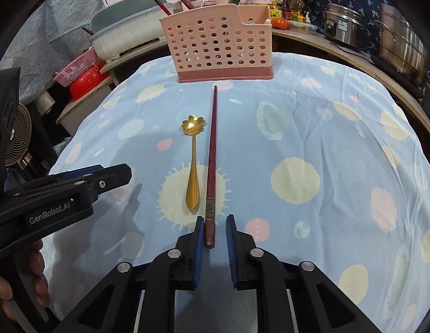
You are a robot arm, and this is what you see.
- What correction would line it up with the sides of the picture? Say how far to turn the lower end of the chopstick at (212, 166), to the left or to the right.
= turn it right by 2 deg
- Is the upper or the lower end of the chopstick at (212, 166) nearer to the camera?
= lower
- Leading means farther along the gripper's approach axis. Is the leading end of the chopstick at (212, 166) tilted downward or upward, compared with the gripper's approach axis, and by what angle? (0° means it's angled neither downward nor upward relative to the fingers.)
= up by 43 deg
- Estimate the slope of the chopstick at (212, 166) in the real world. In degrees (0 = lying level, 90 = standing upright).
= 0 deg
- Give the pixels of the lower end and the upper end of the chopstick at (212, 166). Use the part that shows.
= (209, 248) and (215, 85)
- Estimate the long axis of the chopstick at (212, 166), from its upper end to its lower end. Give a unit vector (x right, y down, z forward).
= [-0.02, 0.80, -0.60]
